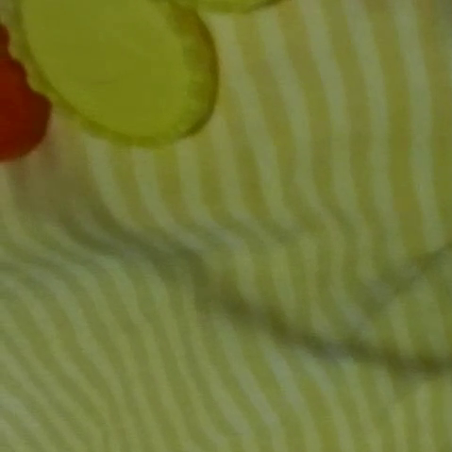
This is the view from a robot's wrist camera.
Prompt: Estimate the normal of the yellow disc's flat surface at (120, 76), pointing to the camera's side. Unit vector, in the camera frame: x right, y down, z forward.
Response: [-0.48, 0.40, -0.79]

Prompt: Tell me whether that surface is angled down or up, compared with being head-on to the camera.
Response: Down.

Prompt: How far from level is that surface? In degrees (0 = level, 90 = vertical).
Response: 5 degrees.

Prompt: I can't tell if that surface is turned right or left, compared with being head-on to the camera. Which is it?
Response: Left.

